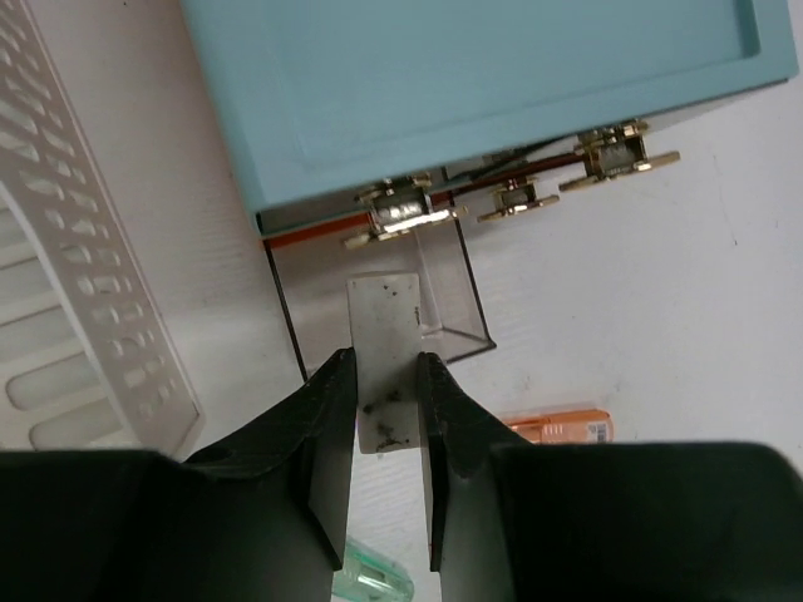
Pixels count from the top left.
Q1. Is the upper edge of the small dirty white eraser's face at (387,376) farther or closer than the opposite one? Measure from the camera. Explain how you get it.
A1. Normal (right, down, forward): x=0.05, y=0.13, z=-0.99
Result: closer

